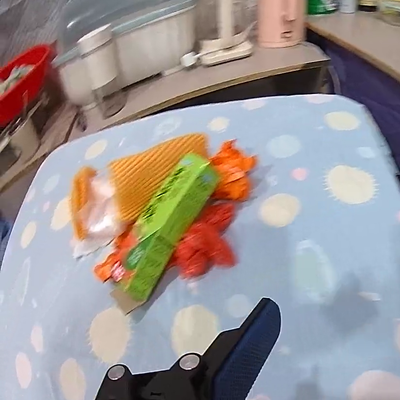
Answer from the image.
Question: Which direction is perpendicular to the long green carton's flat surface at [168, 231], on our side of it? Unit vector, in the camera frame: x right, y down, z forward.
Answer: x=0.51, y=0.31, z=-0.80

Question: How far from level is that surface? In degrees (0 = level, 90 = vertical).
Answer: 77 degrees.

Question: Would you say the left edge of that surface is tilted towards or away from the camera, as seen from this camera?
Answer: Towards the camera.

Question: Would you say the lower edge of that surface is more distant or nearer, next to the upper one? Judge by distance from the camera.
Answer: More distant.

